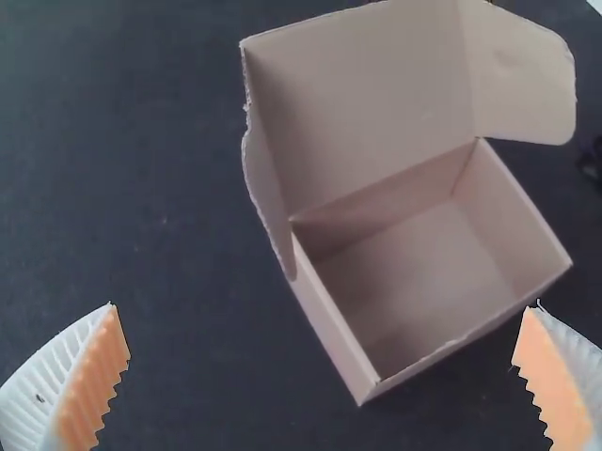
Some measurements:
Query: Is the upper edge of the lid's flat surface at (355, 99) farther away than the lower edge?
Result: no
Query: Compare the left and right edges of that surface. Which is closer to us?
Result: the left edge
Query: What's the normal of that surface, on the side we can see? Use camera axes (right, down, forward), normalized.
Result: (0.40, 0.47, -0.79)
